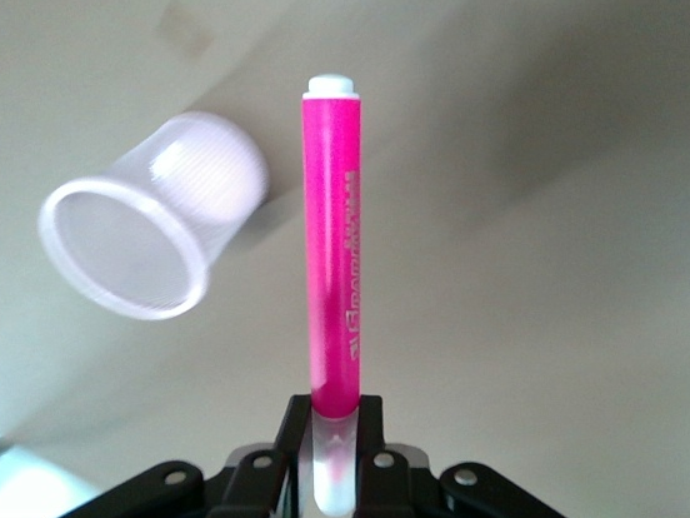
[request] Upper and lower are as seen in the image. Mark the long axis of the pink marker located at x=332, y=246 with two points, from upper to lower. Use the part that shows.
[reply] x=330, y=75 and x=334, y=417
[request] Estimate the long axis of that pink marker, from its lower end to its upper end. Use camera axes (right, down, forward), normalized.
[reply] [-0.01, -0.95, -0.32]
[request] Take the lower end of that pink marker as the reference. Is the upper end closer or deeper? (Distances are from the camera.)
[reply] Closer.
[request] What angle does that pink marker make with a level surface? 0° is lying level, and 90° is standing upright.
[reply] 21 degrees.
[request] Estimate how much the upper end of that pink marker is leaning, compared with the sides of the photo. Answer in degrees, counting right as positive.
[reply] -1
